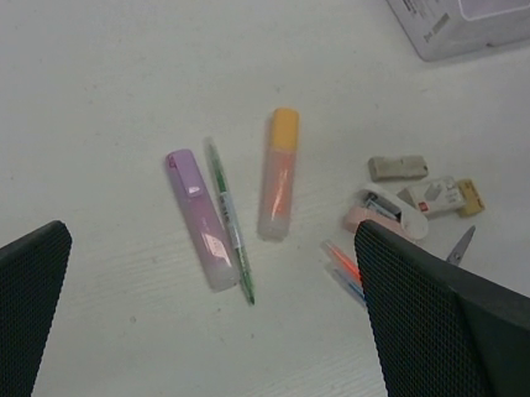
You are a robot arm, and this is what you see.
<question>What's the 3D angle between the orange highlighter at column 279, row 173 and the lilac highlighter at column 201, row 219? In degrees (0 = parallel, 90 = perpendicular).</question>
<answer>30°</answer>
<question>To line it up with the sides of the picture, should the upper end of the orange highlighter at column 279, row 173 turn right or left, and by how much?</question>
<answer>turn it left by 7°</answer>
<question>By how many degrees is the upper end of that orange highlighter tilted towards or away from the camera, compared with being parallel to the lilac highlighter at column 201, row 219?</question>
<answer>away by 9°</answer>
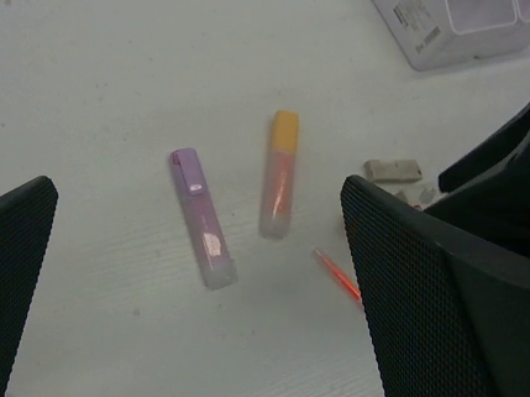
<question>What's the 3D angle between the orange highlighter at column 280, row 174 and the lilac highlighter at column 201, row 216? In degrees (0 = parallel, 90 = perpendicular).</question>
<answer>27°</answer>
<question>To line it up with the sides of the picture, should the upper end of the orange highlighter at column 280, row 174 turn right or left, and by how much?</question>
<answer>turn it left by 7°</answer>
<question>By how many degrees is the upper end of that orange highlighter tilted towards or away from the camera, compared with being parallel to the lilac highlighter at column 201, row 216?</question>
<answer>away by 11°</answer>
